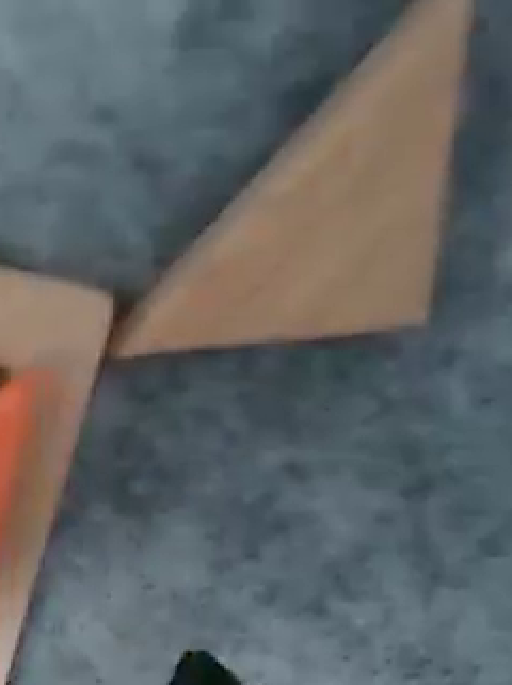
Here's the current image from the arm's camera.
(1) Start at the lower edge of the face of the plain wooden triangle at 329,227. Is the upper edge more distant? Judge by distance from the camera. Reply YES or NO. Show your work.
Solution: Normal (right, down, forward): [0.30, 0.26, -0.92]
Result: NO
